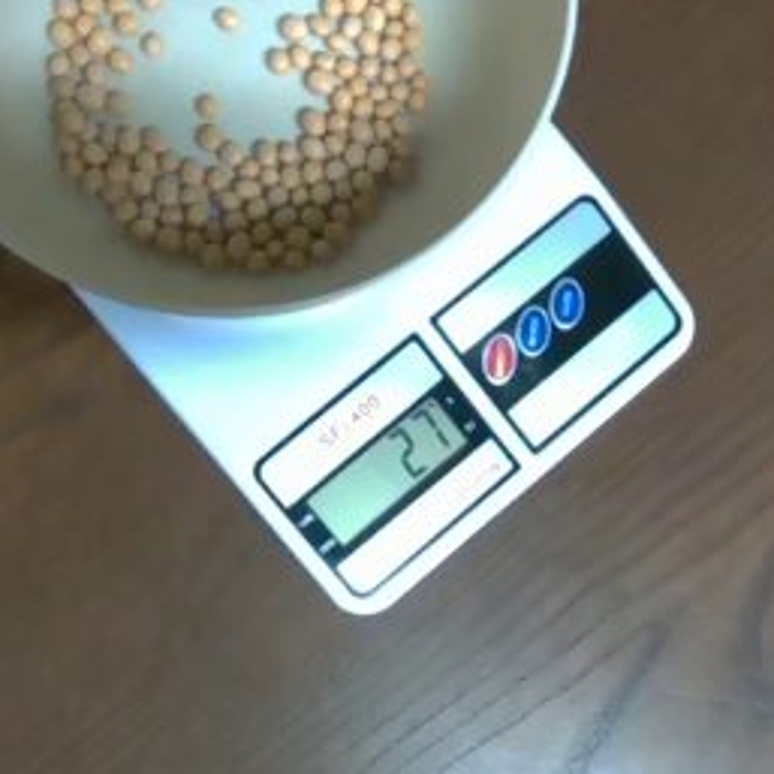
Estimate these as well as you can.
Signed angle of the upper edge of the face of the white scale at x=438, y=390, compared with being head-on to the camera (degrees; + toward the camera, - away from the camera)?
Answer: -3
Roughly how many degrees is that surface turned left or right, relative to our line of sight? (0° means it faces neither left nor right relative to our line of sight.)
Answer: 12 deg right
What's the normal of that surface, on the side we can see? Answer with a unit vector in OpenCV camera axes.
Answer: x=0.15, y=-0.06, z=-0.99
